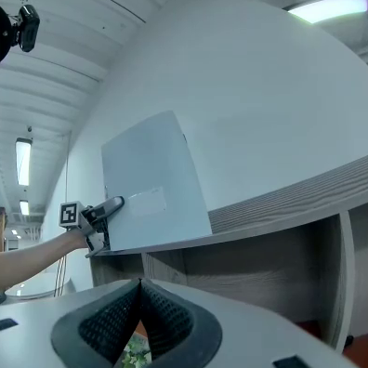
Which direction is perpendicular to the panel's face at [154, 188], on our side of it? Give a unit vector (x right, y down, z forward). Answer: [-0.22, -0.29, -0.93]
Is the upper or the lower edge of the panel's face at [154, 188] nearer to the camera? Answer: The lower edge
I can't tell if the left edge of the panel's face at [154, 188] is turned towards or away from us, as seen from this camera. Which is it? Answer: Away from us
